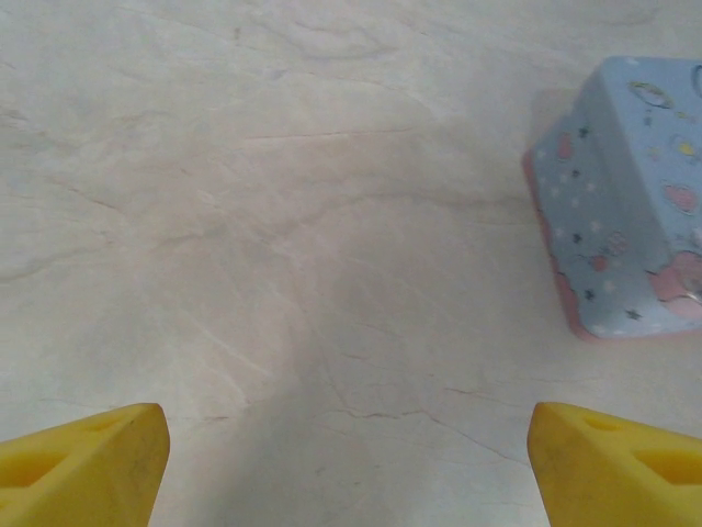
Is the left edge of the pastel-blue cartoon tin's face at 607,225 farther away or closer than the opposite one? farther away
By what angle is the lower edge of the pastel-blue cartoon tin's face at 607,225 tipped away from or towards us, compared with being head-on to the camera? away by 1 deg
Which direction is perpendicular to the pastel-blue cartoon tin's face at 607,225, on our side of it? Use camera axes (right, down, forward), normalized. x=-0.99, y=0.04, z=-0.16
